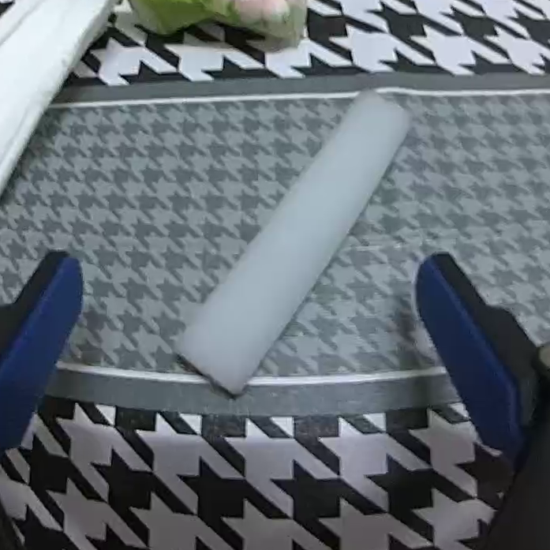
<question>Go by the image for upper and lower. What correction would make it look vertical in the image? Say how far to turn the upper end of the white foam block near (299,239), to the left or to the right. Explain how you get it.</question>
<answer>Ends: upper (392,101); lower (200,372)
Result: Turn it 35 degrees left</answer>
